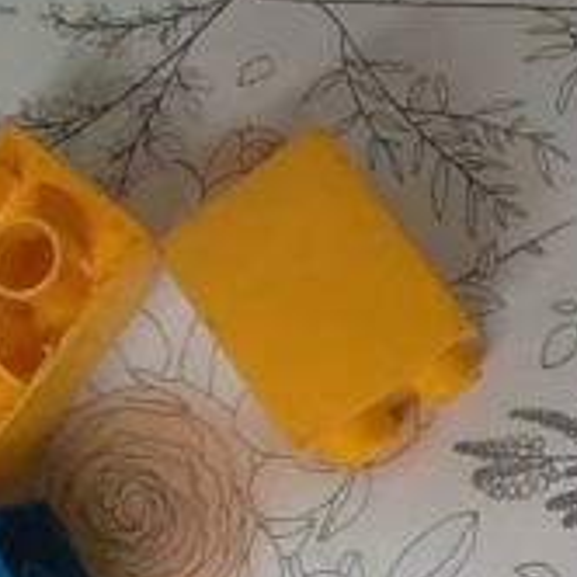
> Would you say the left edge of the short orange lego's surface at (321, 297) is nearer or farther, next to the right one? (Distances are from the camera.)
farther
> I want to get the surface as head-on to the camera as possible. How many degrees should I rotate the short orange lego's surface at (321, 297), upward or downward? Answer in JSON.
{"turn": "down", "degrees": 6}
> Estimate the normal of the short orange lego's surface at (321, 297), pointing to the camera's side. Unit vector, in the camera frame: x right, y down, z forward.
(-0.19, -0.11, -0.97)
